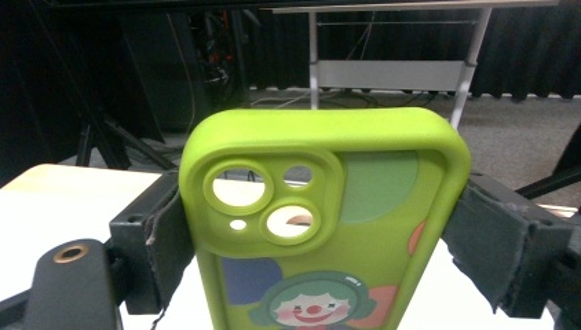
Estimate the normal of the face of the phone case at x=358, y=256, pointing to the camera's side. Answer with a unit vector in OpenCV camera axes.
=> (0.08, 0.52, -0.85)
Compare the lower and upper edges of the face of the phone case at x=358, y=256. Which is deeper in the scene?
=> lower
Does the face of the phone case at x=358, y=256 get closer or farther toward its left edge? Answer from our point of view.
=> closer
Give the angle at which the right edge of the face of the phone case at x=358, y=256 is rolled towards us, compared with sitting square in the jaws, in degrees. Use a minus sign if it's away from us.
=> -4
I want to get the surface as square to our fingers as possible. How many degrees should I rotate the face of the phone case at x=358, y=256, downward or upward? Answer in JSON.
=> {"turn": "up", "degrees": 13}
